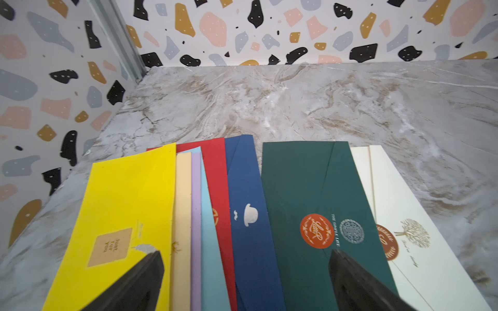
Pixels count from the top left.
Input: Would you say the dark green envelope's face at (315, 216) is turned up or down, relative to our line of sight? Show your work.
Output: Normal (right, down, forward): (-0.05, -0.66, -0.75)
Result: up
